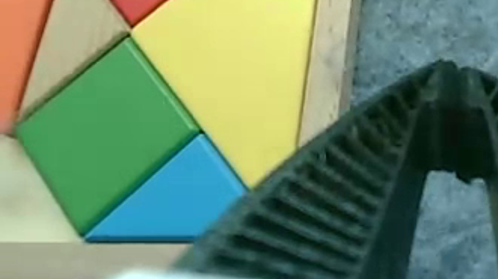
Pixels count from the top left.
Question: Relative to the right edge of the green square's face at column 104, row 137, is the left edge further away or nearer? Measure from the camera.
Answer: Further away.

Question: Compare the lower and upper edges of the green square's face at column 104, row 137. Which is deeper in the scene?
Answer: Upper.

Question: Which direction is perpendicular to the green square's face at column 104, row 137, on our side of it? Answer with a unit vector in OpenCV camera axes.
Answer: x=-0.38, y=-0.20, z=-0.90

